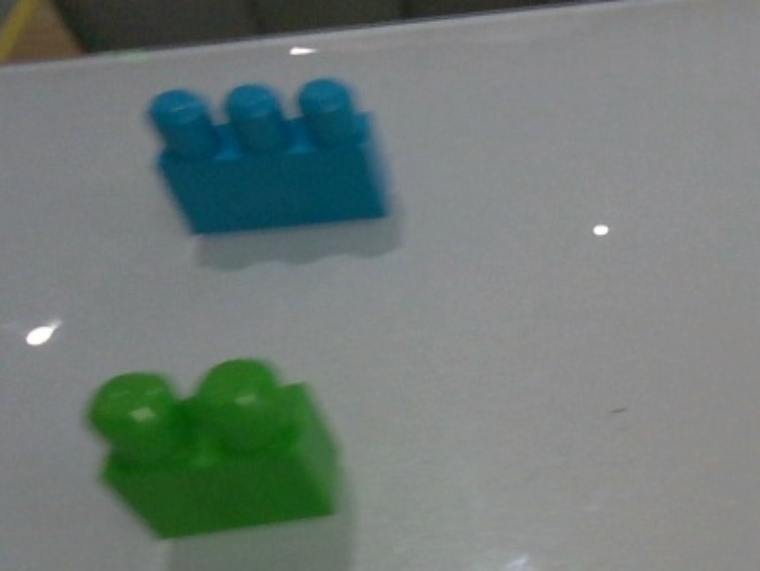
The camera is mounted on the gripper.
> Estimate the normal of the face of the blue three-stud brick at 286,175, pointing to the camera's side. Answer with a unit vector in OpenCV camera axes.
[-0.08, 0.59, -0.80]
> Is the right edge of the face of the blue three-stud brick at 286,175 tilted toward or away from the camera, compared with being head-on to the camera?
Toward
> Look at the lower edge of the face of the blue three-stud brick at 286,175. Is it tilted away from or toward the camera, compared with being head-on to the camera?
Away
